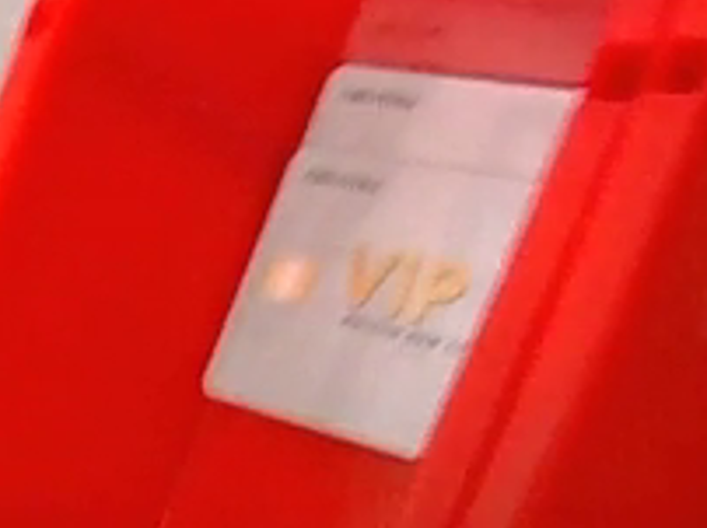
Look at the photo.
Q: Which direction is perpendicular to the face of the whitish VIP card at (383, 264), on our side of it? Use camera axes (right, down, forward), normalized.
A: [-0.48, -0.36, -0.80]
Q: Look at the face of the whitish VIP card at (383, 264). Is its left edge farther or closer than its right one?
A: farther
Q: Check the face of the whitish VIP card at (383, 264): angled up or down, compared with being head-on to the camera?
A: up
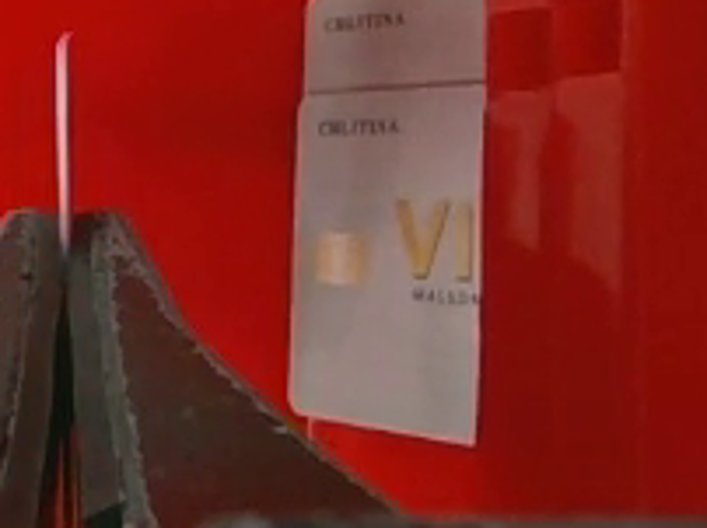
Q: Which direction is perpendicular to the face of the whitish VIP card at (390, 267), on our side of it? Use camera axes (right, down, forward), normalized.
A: [-0.67, -0.03, -0.74]
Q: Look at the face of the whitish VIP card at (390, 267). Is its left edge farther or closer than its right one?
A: farther
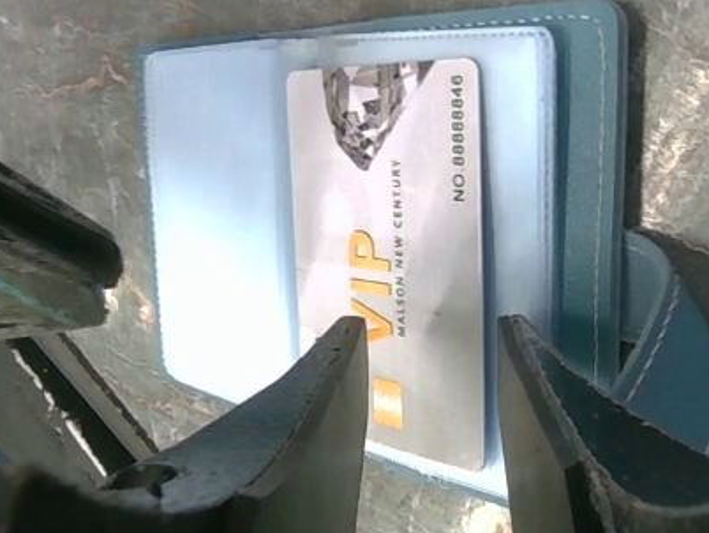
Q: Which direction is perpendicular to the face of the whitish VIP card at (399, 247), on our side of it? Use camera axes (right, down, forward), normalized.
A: [-0.68, 0.17, -0.71]
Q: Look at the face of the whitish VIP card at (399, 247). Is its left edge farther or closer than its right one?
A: farther
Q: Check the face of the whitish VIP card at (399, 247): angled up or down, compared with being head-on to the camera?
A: down
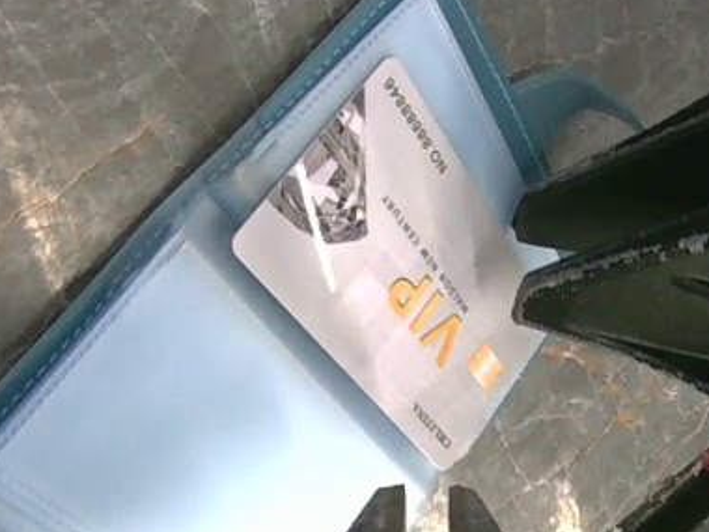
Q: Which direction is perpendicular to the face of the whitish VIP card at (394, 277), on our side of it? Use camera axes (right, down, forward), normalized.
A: [0.59, 0.14, -0.79]
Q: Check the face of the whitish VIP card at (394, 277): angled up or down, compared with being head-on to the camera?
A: down
